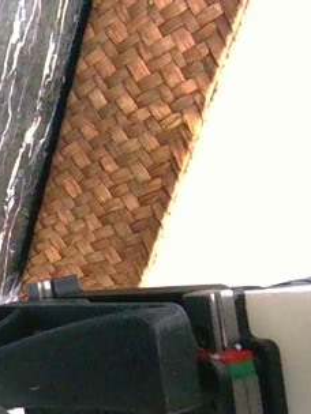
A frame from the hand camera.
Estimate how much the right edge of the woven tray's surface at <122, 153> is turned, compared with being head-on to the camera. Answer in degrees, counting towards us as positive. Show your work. Normal (right, down, forward): (-0.09, 0.18, -0.98)
Result: 8
